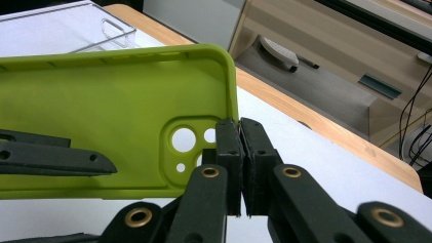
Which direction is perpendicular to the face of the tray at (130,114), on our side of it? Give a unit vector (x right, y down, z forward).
[-0.09, -0.18, -0.98]
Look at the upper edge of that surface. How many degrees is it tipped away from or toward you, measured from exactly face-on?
away by 13 degrees
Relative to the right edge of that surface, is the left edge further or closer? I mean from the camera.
further
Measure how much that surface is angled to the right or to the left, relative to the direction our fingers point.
left by 6 degrees
